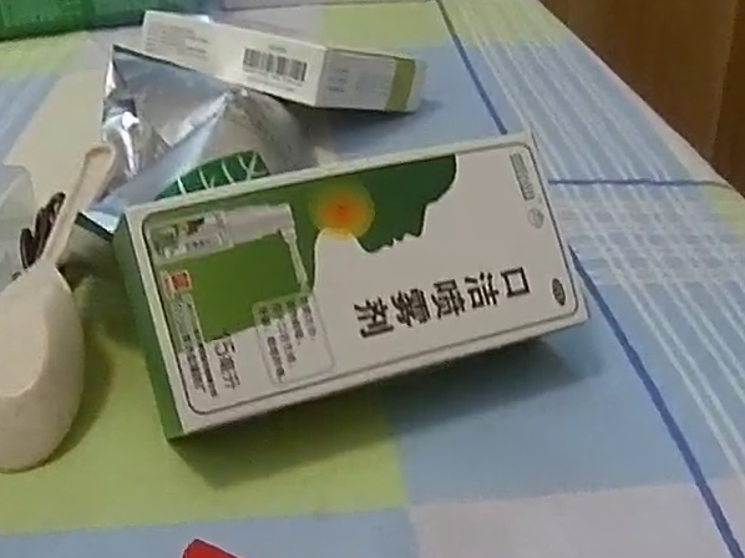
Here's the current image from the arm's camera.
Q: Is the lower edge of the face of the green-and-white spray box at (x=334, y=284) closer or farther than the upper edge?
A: Closer.
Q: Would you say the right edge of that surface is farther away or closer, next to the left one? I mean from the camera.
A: Farther away.
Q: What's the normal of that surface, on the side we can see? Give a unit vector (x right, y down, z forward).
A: [0.34, -0.25, -0.91]
